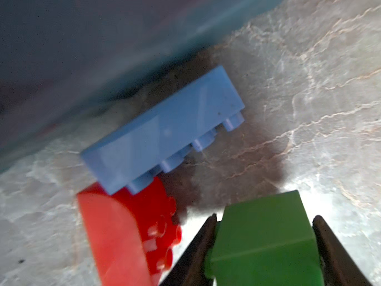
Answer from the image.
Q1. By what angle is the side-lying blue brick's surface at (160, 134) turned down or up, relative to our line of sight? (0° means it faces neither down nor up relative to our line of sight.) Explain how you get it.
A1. Normal (right, down, forward): [-0.20, 0.24, -0.95]
Result: 12° down.

